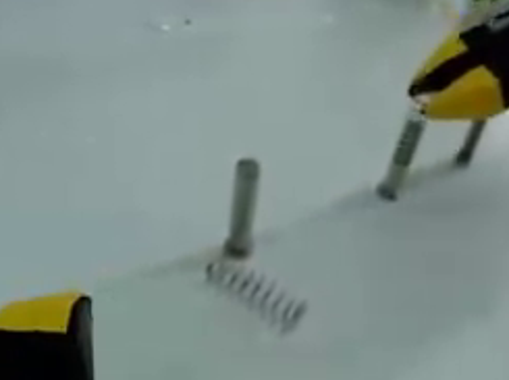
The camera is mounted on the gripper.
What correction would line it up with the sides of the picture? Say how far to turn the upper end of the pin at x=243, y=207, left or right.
Turn it 7 degrees left.
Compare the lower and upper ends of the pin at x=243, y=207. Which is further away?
The lower end.
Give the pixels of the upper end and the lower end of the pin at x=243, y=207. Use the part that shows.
x=249, y=158 and x=237, y=257
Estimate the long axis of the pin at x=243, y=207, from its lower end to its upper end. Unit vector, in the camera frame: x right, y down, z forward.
x=0.12, y=-0.78, z=-0.62
